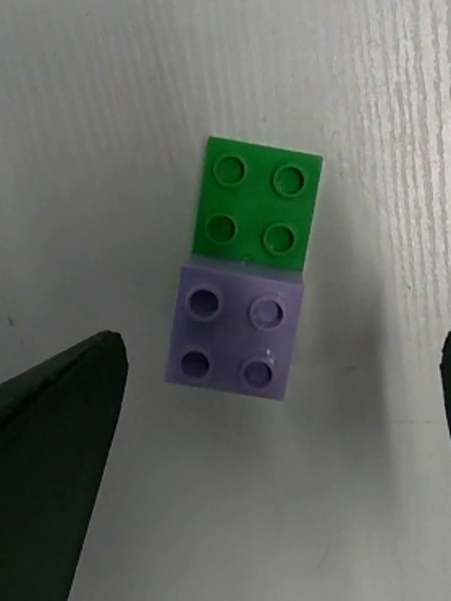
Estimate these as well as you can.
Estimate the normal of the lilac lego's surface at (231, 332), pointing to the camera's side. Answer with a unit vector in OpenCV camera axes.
x=-0.09, y=0.24, z=-0.97
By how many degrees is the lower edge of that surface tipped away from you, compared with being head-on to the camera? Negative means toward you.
17
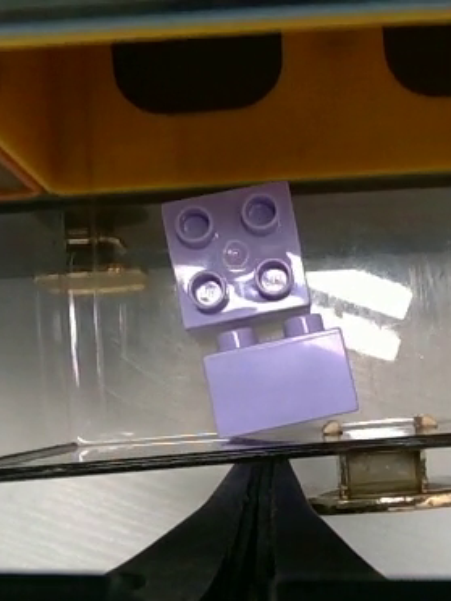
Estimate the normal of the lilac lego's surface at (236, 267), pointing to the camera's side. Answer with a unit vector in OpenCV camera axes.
x=-0.08, y=-0.19, z=-0.98
